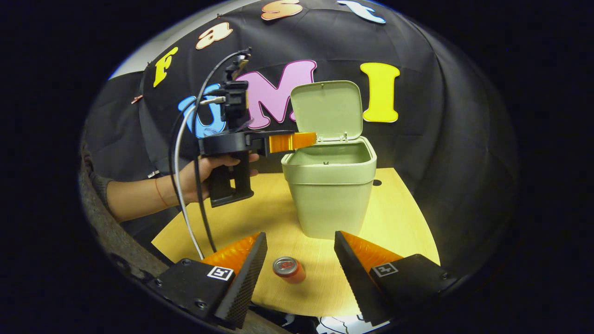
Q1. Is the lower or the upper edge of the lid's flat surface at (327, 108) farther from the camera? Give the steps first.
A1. Normal (right, down, forward): [-0.29, 0.56, -0.77]
Result: lower

